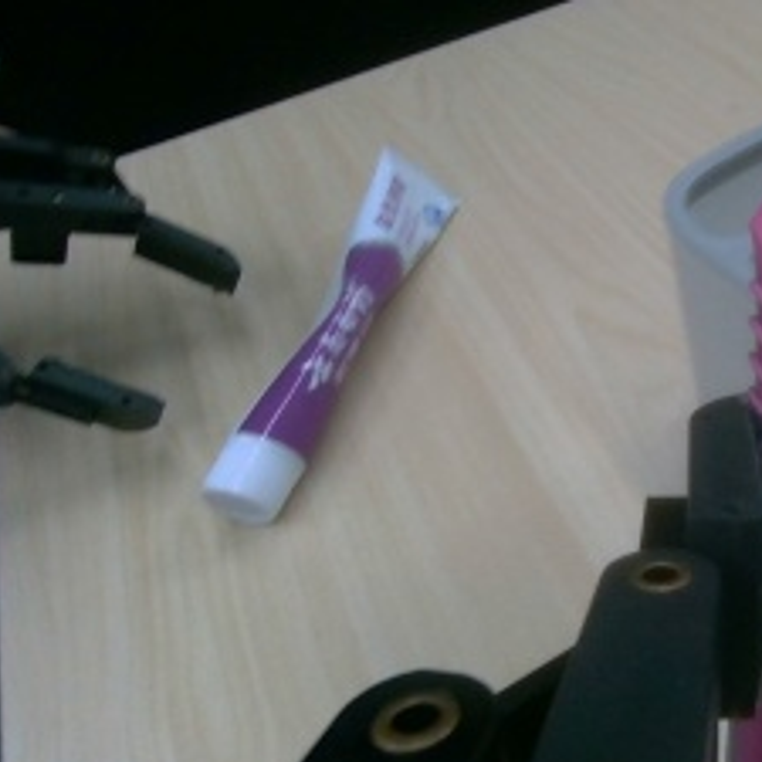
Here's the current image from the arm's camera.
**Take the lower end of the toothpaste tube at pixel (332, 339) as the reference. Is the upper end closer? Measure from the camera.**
No

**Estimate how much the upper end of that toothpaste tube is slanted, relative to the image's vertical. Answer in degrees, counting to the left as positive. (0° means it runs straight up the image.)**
-29

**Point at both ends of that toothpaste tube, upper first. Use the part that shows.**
(426, 171) and (233, 519)

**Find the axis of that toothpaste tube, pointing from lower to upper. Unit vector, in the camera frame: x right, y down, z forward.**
[0.36, -0.80, 0.48]

